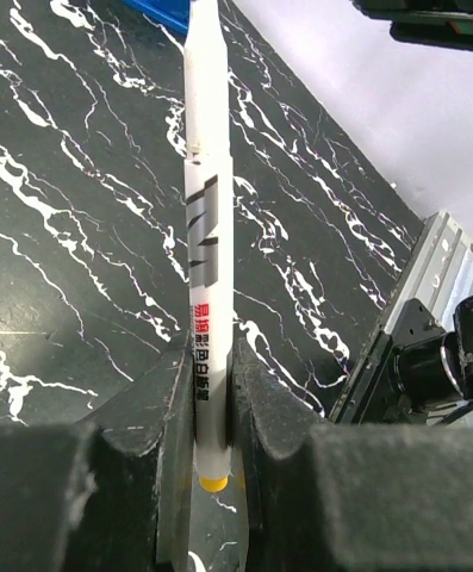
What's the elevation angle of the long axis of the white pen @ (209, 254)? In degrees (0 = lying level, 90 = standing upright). 41 deg
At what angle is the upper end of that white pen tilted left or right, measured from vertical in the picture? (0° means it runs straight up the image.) 1 deg left
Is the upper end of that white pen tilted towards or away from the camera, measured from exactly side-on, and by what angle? 27 deg towards the camera
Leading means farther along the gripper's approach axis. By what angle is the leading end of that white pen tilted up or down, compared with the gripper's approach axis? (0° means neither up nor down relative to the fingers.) 65 deg up
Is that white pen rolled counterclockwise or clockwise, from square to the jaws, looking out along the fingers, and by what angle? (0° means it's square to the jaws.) 1 deg counterclockwise
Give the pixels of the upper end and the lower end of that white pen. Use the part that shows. (203, 0) and (215, 491)
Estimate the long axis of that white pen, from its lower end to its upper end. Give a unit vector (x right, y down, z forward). [0.00, -0.91, -0.42]
